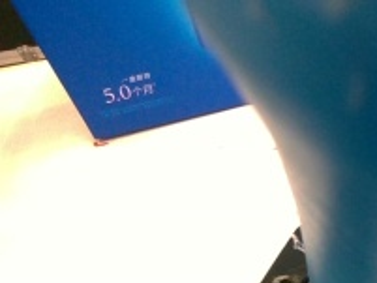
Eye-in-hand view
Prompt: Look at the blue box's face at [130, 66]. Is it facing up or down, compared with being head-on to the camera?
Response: down

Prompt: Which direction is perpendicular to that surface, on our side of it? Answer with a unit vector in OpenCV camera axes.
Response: (0.09, 0.42, -0.90)

